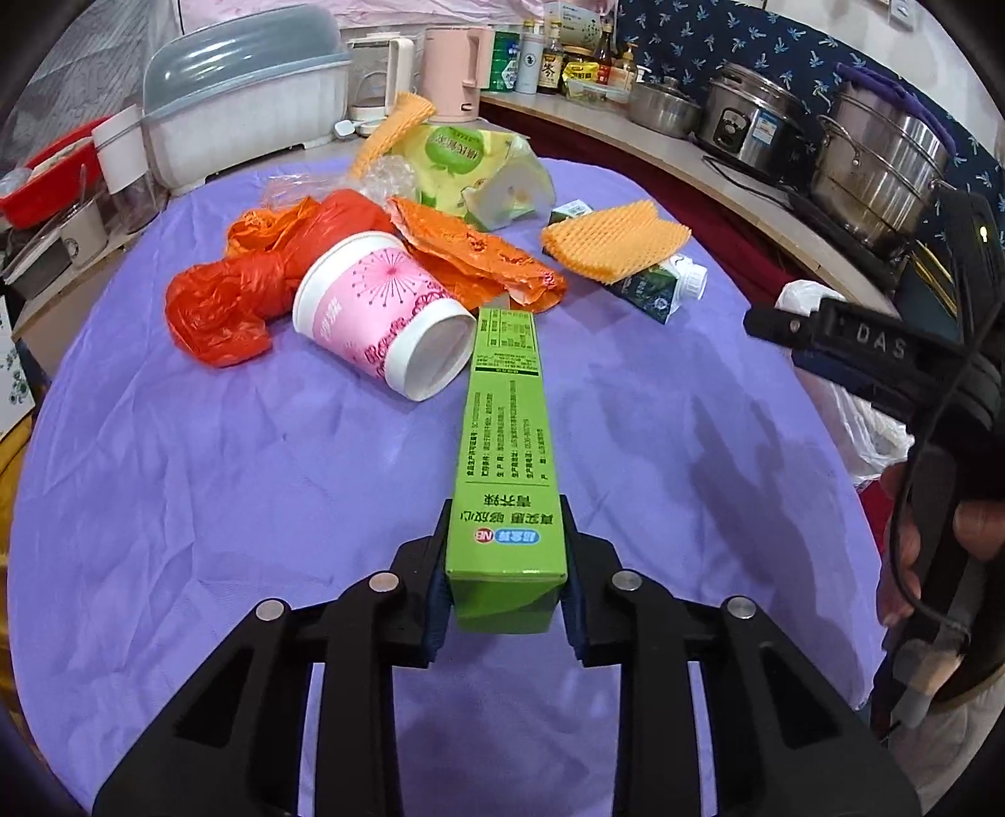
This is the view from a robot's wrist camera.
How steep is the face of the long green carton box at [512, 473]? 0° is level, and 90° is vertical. 16°
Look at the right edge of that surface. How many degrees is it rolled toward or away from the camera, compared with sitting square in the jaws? 2° away
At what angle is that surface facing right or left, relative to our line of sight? 4° right
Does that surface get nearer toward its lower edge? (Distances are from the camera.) Yes
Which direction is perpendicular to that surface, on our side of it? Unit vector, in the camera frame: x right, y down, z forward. (0.04, -0.77, -0.64)
